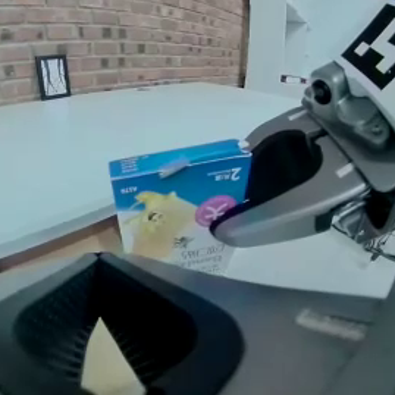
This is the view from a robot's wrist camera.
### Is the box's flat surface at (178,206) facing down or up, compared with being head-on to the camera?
down

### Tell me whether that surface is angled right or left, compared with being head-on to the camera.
right

